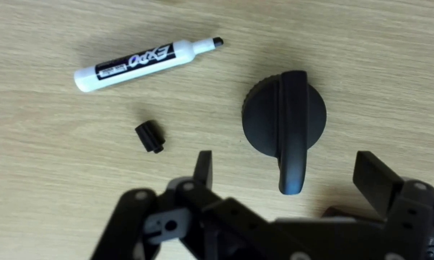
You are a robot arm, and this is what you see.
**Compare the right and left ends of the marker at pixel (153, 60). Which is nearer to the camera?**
the right end

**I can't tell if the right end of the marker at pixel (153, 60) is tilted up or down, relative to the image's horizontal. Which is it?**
up

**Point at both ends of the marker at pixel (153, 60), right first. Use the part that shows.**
(222, 38) and (76, 84)

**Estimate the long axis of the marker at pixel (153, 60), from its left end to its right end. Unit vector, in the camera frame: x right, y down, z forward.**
[0.95, -0.27, -0.12]

